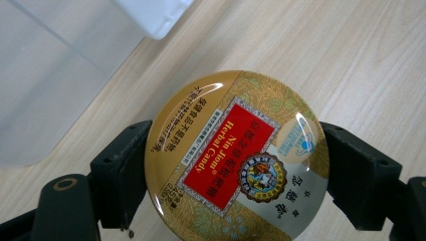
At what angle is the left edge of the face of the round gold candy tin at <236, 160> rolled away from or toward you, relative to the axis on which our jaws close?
1 deg toward

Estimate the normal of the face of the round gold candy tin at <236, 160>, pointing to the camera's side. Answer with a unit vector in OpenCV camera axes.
x=0.02, y=-0.10, z=-1.00

